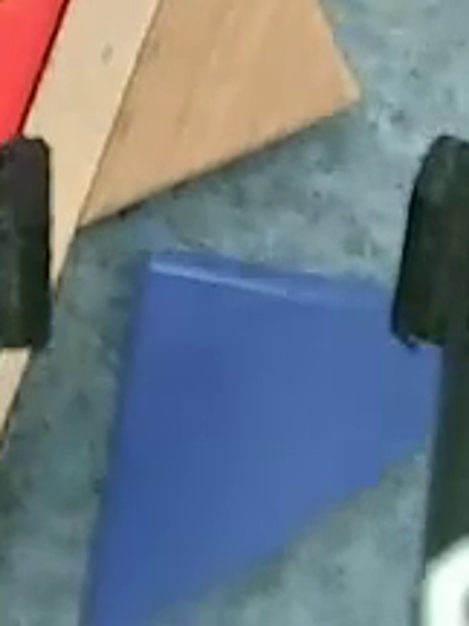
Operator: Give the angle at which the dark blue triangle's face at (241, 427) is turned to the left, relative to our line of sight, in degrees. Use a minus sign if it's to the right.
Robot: 0
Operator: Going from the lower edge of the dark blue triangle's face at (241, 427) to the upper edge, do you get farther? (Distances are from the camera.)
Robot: no
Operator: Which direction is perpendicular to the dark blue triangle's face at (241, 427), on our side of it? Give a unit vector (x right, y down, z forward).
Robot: (0.00, 0.27, -0.96)
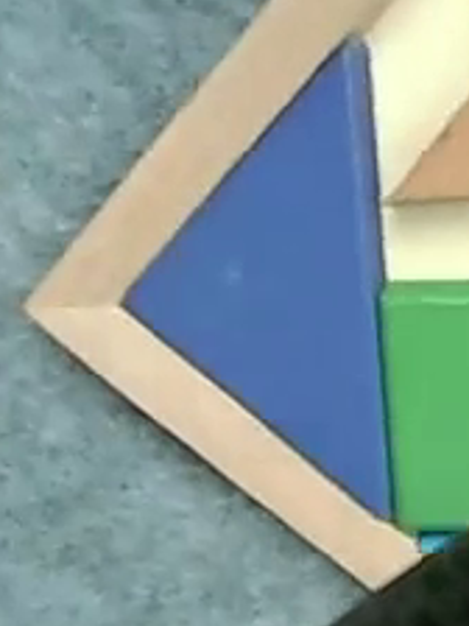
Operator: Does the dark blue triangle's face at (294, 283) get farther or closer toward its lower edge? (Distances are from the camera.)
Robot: farther
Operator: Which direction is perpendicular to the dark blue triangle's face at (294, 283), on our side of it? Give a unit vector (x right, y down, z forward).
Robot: (-0.35, 0.28, -0.89)
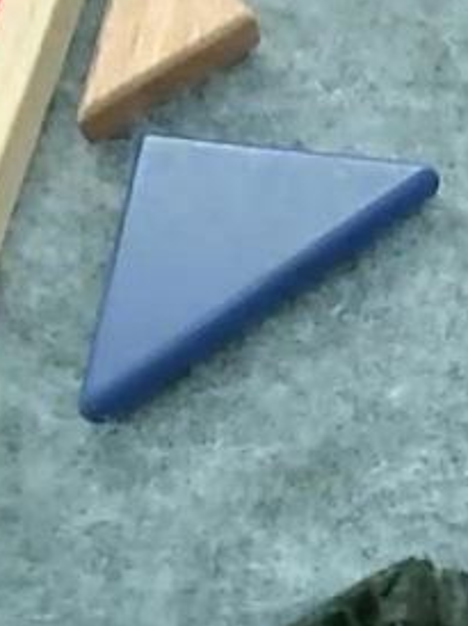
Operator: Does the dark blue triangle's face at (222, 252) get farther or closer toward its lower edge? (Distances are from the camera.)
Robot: closer
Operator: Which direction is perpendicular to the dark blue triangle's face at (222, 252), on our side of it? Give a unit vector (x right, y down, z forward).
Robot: (-0.19, -0.38, -0.90)
